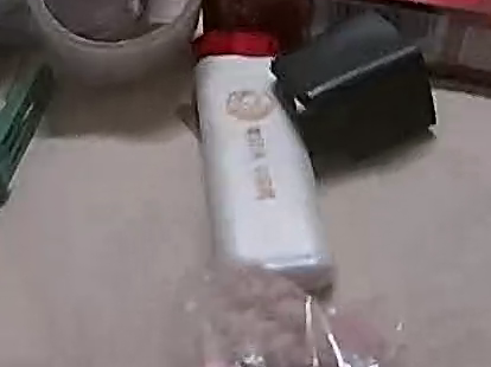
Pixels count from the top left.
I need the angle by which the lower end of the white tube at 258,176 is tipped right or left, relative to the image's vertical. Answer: right by 17°
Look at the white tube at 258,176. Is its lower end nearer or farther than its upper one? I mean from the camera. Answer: nearer
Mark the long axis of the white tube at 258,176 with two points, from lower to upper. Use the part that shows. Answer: 295,301 and 220,51
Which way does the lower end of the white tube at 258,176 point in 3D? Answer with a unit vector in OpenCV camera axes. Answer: x=0.20, y=0.71, z=-0.67
